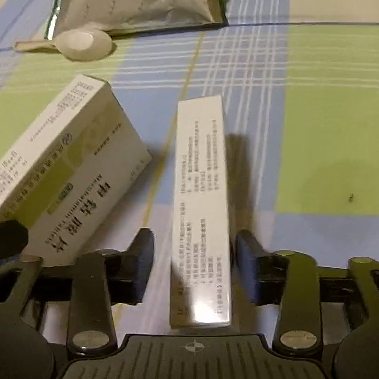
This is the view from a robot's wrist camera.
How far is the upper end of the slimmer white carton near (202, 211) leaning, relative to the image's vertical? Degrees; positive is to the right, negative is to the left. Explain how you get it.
Ends: upper (200, 95); lower (204, 327)
Result: -1
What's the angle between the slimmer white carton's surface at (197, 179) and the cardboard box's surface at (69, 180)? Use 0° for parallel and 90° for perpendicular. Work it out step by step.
Normal (right, down, forward): (-0.18, -0.55, -0.82)
Other normal: (0.77, 0.36, -0.53)
Result: 84 degrees
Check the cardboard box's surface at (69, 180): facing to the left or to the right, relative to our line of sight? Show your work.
Normal (right, down, forward): (0.77, 0.36, -0.53)
Result: right
